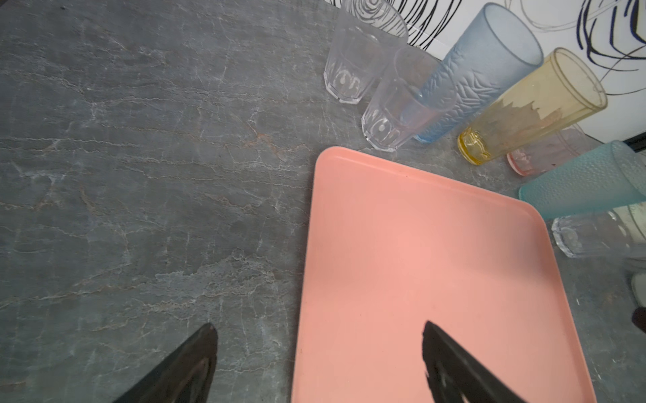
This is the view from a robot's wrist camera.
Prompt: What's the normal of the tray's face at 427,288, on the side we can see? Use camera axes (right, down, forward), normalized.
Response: [0.32, -0.35, -0.88]

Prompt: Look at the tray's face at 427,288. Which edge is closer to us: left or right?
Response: the left edge

